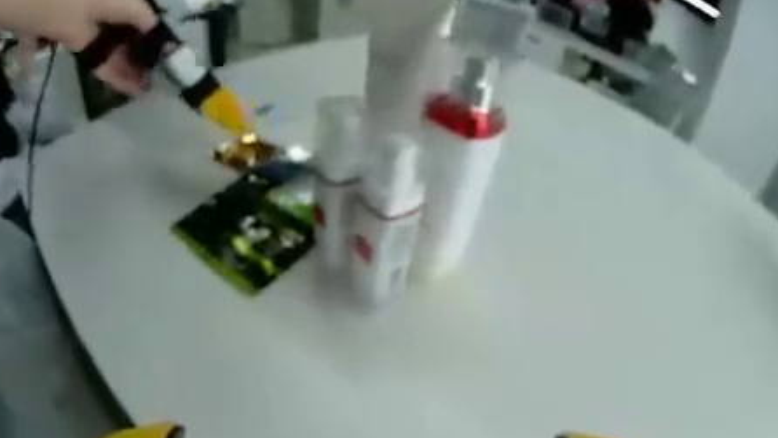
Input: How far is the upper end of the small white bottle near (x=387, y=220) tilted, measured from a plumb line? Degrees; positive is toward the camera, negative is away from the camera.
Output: -7
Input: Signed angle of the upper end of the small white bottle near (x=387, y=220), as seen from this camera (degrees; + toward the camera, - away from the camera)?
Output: 34
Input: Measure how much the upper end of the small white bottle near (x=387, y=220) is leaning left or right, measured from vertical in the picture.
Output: Right by 7°.
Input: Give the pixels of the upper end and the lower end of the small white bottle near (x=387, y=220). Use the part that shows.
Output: (x=397, y=134) and (x=376, y=307)
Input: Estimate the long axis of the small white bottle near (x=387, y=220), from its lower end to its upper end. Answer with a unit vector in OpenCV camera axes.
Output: [0.10, -0.84, -0.53]
